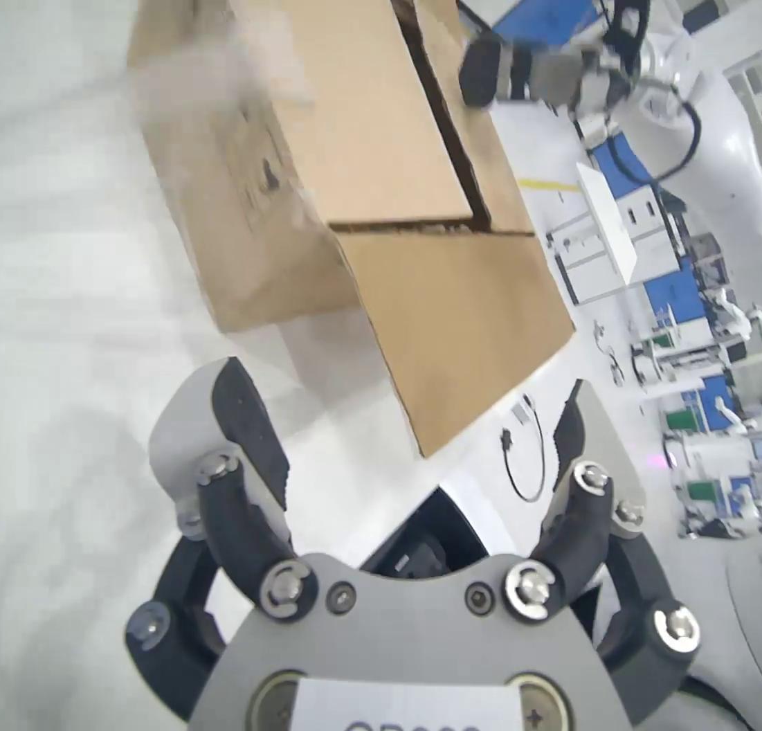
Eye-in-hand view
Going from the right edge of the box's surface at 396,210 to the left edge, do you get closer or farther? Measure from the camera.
closer
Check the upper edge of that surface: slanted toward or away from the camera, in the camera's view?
away from the camera
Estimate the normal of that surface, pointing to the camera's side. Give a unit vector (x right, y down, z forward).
[0.62, -0.19, -0.76]
